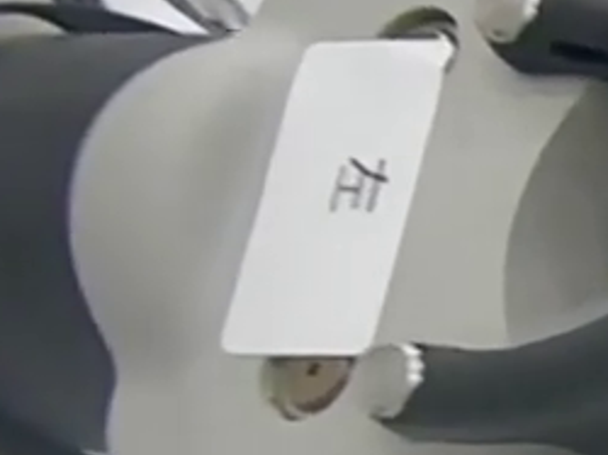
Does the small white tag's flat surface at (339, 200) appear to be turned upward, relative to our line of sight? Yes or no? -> yes
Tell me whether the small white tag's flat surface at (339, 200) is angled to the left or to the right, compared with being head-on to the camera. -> to the left
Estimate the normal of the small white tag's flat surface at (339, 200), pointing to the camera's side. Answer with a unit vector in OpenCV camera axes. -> [-0.72, -0.42, -0.55]
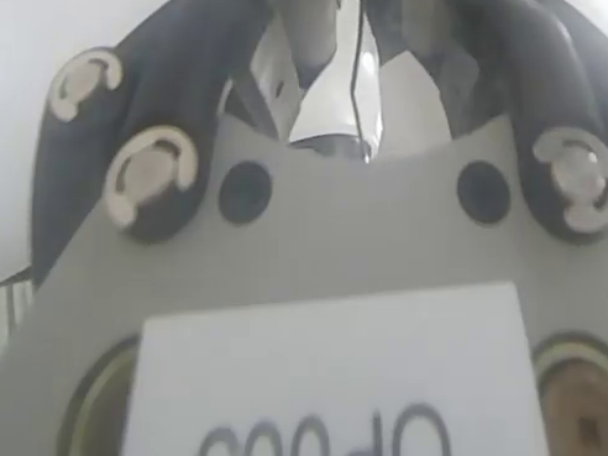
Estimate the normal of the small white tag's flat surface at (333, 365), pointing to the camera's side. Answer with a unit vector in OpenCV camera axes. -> [-0.02, -0.28, -0.96]
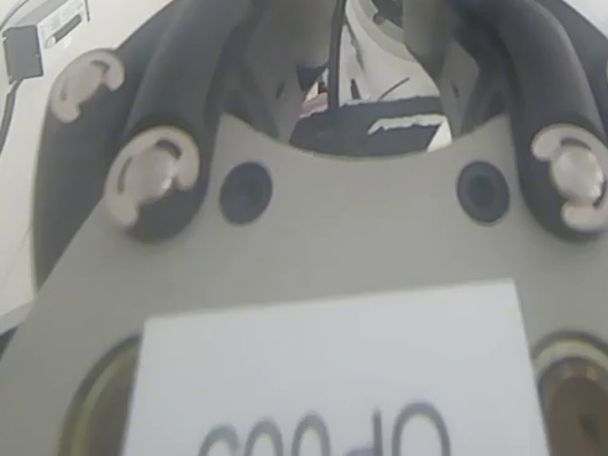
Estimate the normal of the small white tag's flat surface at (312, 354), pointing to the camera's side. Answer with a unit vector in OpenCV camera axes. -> [-0.08, -0.36, -0.93]
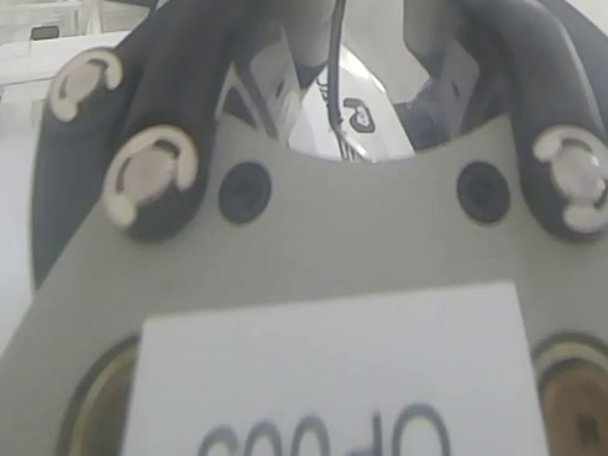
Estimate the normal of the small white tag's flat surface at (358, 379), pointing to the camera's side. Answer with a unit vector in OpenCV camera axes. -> [-0.03, -0.06, -1.00]
